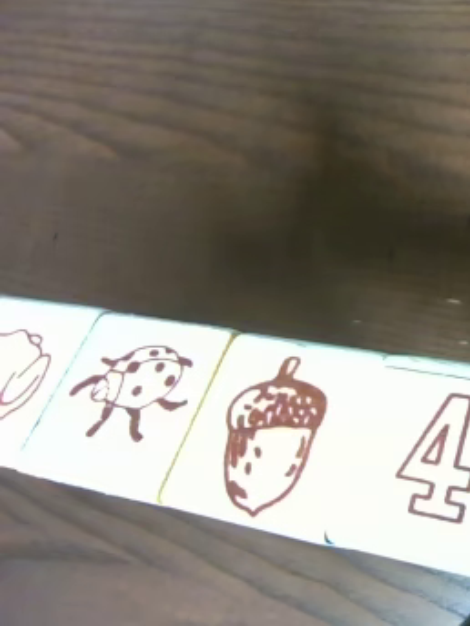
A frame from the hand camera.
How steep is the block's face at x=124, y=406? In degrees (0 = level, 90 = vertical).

9°

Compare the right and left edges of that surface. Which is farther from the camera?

Left

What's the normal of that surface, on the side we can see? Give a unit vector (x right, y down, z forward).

(-0.63, -0.38, -0.67)

